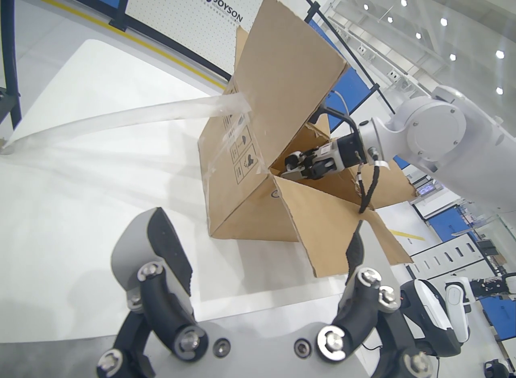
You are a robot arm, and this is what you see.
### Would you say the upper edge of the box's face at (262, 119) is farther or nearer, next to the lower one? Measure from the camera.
farther

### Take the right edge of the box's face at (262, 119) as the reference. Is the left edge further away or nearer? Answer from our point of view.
further away

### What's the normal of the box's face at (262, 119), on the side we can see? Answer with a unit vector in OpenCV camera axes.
[-0.81, -0.14, -0.56]

